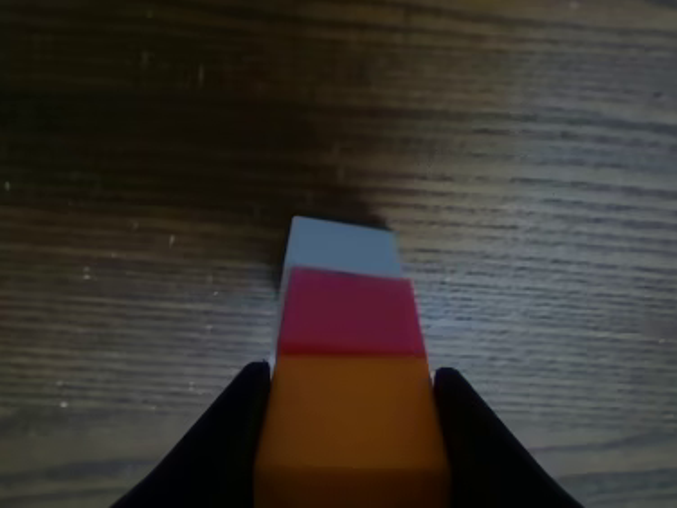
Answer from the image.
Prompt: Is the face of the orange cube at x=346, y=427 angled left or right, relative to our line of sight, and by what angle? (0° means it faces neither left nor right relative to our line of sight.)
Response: Right by 1°

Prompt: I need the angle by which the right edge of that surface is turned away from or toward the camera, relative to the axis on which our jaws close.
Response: Away by 1°

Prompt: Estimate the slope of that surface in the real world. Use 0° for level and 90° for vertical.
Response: 85°

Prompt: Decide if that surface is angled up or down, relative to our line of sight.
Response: Up

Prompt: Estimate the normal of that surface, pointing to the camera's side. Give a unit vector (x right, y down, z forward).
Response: (0.01, -0.87, -0.48)

